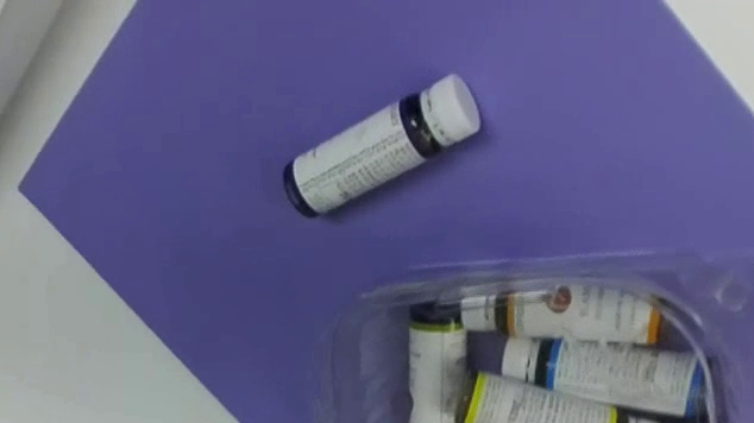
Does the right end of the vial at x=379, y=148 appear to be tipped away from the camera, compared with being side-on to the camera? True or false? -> false
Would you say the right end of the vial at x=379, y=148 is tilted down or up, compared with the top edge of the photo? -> up
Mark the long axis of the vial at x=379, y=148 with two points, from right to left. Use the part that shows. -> x=473, y=99 and x=288, y=196
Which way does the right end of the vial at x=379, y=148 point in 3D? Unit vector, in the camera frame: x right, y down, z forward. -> [0.84, -0.40, -0.37]
